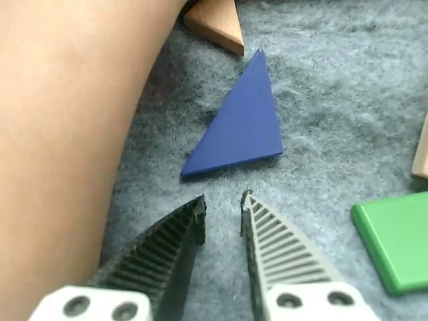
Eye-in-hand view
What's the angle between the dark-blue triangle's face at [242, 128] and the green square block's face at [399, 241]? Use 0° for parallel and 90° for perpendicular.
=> 3 degrees
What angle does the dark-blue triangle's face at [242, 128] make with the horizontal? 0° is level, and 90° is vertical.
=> 2 degrees
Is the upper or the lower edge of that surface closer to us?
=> the lower edge
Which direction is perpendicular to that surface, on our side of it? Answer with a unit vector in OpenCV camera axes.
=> (-0.07, -0.18, -0.98)
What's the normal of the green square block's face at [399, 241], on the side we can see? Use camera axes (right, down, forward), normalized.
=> (-0.11, -0.21, -0.97)
